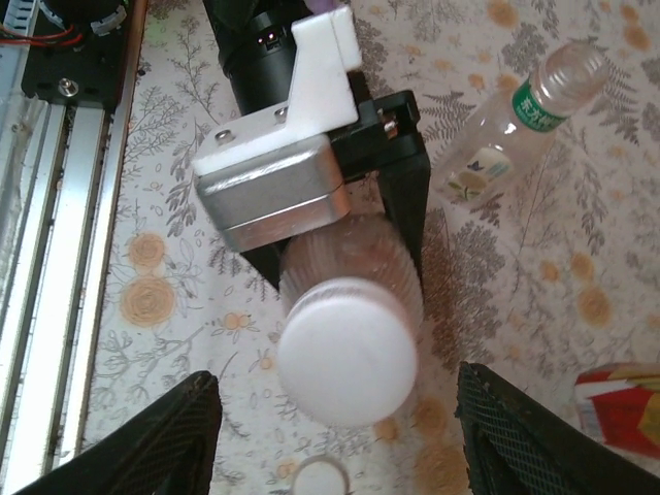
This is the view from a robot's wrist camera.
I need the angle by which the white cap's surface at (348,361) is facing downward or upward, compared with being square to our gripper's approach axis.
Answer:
Up by 10°.
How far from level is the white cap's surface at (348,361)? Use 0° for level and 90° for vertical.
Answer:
36°.
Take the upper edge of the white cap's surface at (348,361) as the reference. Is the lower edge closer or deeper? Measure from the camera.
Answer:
Deeper.
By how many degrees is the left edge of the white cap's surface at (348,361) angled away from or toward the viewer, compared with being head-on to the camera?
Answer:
Toward by 3°.
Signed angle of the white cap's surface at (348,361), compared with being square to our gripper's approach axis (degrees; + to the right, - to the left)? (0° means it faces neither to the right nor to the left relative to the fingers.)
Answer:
1
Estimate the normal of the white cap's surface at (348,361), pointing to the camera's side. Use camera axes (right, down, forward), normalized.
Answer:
(0.01, 0.29, -0.96)
